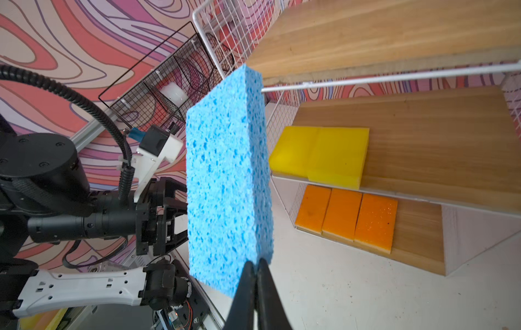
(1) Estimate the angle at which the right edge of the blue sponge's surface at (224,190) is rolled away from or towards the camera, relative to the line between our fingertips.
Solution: 44° towards
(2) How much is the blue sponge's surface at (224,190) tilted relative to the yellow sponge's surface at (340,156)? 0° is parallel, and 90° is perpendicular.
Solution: 36°
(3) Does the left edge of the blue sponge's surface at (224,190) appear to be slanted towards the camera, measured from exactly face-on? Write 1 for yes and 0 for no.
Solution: 0
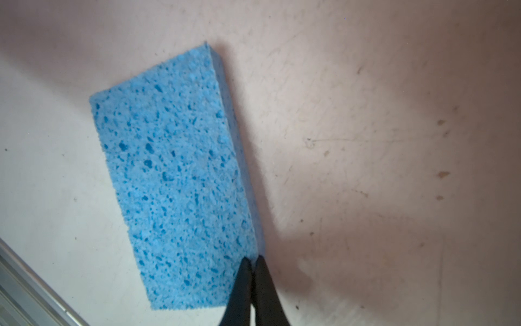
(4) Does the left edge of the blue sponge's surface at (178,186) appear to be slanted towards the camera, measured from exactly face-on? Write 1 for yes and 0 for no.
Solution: 0
